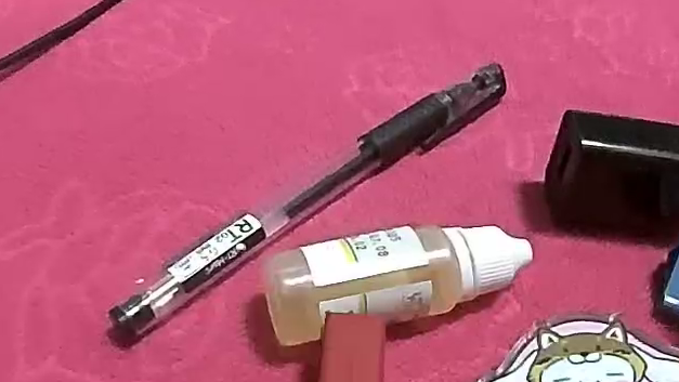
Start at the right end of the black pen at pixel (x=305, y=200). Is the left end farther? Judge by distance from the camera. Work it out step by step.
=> Ends: left (x=110, y=335); right (x=506, y=74)
Axis, right to left (right, down, forward): [-0.70, 0.47, -0.54]
Result: nope
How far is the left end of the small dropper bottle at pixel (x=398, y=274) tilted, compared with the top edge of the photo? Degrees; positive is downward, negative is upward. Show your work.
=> Ends: left (x=264, y=295); right (x=532, y=255)
Result: 8
